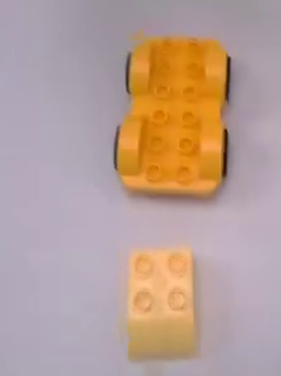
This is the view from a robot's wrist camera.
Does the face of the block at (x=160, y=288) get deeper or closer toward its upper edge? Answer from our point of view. Deeper.
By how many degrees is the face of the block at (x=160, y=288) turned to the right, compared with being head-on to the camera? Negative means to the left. -2
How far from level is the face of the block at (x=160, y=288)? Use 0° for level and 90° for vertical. 5 degrees.
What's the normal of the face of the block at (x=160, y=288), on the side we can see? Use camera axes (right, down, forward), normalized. [-0.07, -0.36, -0.93]
